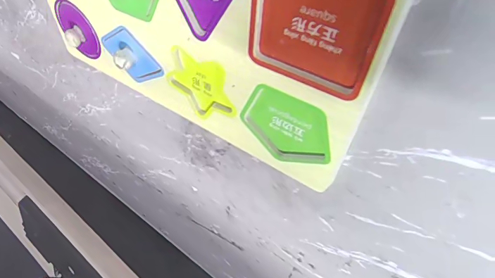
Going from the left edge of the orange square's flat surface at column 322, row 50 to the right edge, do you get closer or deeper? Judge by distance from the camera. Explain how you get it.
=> Normal (right, down, forward): (-0.60, 0.62, -0.51)
Result: closer
